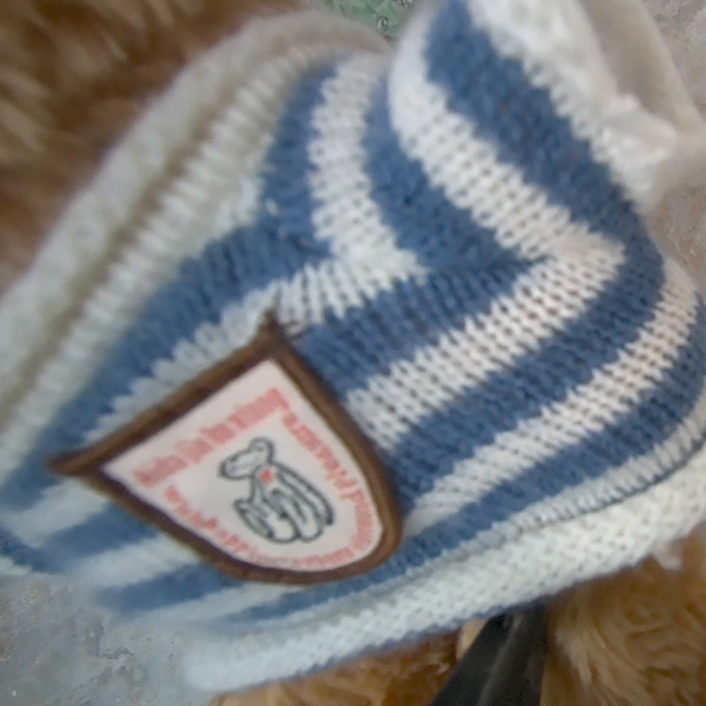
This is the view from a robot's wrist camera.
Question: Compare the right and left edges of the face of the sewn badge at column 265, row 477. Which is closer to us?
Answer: The right edge.

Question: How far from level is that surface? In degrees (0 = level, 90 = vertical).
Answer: 43 degrees.

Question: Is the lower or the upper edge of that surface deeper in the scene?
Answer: The lower edge.

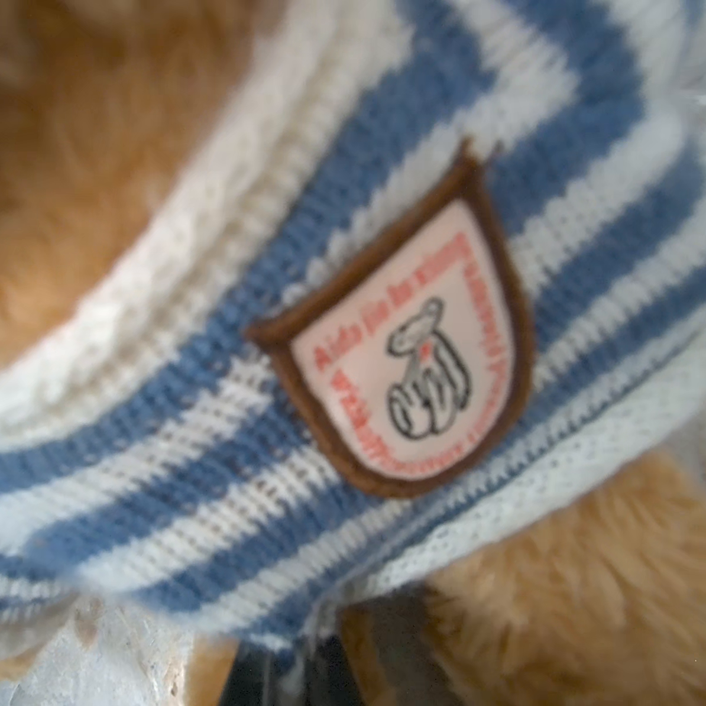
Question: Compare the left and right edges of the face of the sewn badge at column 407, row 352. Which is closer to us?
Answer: The left edge.

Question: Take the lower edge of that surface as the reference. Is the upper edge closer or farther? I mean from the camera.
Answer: Closer.

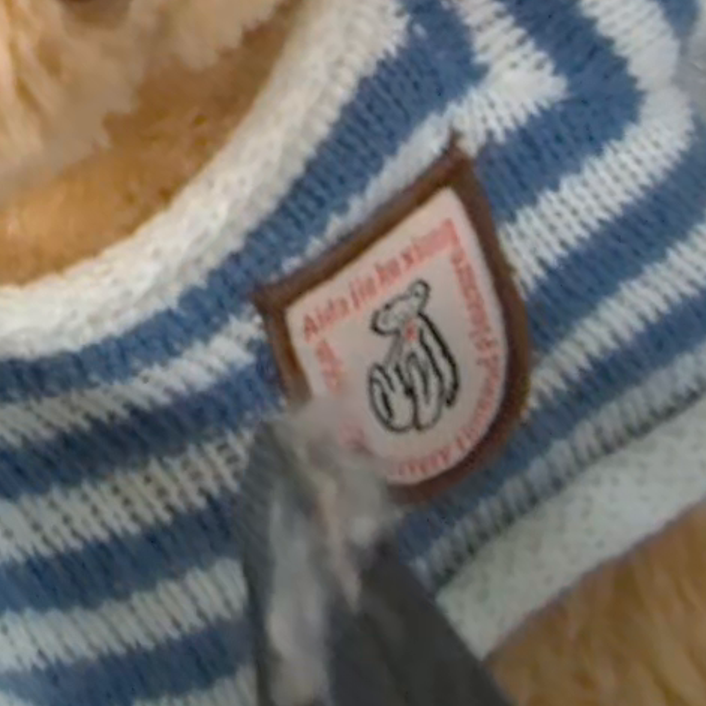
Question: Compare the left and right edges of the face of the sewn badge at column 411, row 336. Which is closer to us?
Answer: The left edge.

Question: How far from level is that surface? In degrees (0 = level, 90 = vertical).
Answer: 39 degrees.

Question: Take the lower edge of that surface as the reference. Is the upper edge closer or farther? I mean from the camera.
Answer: Closer.

